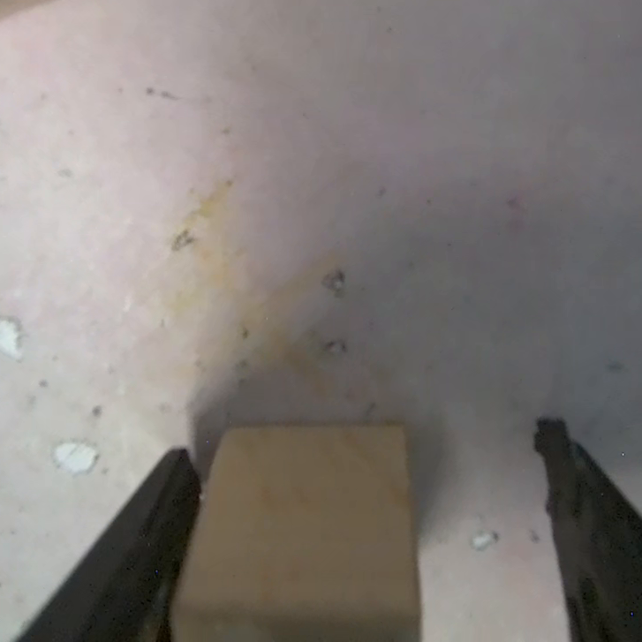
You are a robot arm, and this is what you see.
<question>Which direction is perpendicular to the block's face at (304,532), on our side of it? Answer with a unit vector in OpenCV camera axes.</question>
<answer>[-0.02, -0.82, -0.57]</answer>
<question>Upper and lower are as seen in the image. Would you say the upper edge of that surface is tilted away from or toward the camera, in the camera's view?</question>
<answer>Away.</answer>
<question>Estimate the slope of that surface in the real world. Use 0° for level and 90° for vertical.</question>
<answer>88 degrees.</answer>
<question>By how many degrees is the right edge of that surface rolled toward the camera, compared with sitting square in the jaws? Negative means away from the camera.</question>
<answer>0</answer>
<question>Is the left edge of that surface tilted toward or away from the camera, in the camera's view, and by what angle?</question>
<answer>Away by 3 degrees.</answer>
